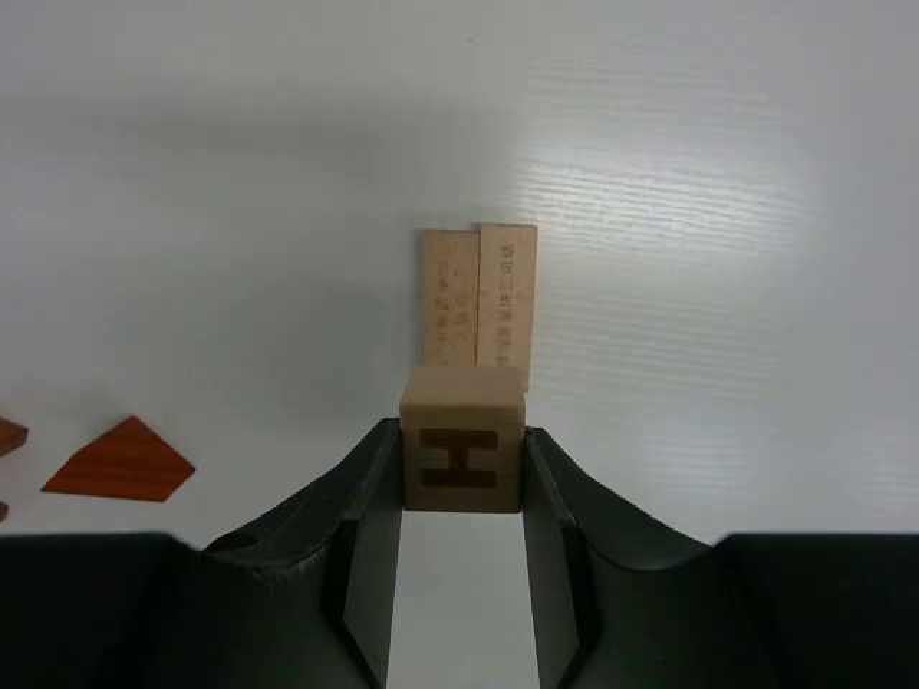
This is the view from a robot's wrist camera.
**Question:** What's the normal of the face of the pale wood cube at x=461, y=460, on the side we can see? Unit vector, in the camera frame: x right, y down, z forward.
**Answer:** [-0.04, 0.30, -0.95]

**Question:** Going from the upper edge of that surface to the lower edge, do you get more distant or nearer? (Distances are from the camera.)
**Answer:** more distant

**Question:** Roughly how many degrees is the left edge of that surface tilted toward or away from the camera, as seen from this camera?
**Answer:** away by 2 deg

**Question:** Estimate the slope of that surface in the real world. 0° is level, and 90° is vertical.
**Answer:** 2 deg

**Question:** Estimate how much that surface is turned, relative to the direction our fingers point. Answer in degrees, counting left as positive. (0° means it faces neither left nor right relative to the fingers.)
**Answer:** 2

